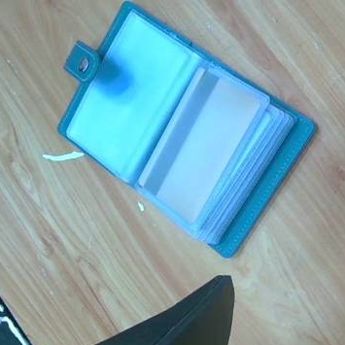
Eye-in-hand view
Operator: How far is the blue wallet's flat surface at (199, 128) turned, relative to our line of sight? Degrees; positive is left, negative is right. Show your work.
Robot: Normal (right, down, forward): (-0.56, -0.15, -0.81)
Result: 31
